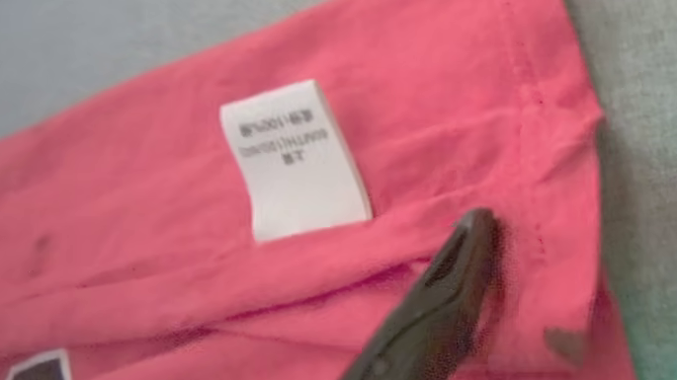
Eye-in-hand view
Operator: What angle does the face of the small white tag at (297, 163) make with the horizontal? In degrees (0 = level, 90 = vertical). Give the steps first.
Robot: Normal (right, down, forward): (-0.45, 0.42, -0.79)
Up: (-0.64, -0.33, -0.70)
Result: 46°.
